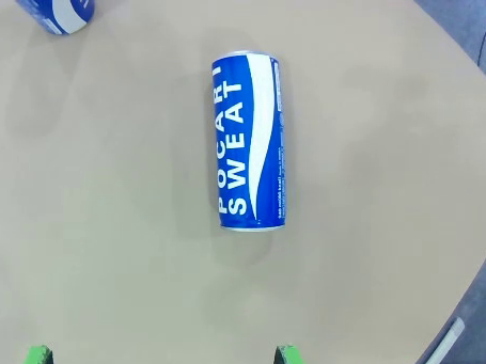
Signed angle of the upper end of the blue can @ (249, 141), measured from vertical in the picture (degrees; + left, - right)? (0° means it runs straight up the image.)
2
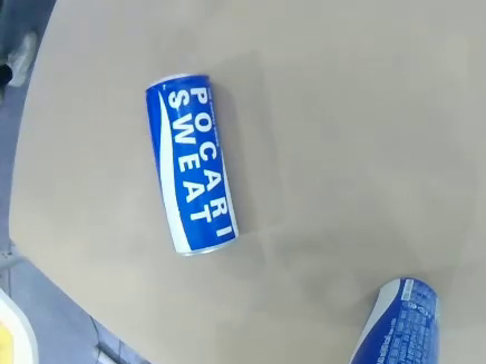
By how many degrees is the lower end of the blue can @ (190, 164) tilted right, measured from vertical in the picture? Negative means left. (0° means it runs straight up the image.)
12
